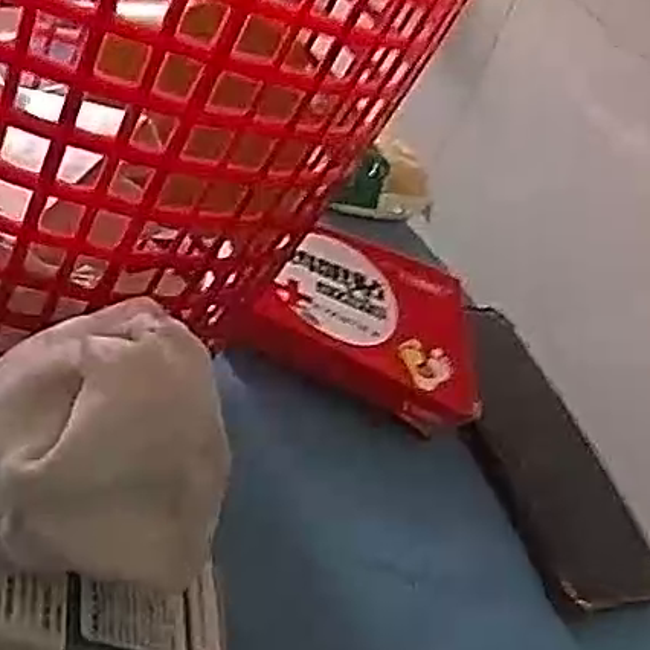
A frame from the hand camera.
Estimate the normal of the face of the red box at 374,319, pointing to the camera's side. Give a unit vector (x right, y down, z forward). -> [0.43, -0.66, -0.62]
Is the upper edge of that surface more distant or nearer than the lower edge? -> More distant
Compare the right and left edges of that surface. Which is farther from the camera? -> The right edge
